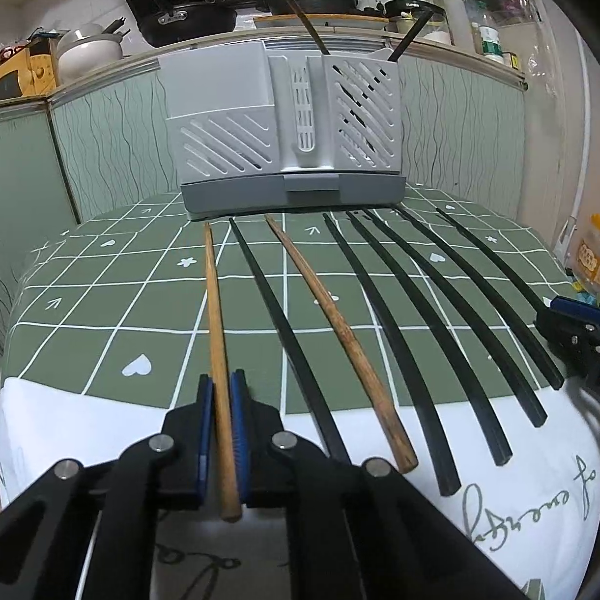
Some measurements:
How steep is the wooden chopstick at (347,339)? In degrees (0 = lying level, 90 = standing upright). 1°
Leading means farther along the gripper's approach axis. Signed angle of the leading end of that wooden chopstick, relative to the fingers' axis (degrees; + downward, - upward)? -22
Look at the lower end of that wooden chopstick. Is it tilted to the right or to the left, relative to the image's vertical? Right
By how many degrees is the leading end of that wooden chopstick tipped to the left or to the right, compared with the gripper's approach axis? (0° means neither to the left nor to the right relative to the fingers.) Left by 5°
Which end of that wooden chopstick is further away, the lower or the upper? Upper
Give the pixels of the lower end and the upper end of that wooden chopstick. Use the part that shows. (411,470) and (267,214)
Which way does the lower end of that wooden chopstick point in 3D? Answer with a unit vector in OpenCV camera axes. (0.30, 0.57, -0.76)
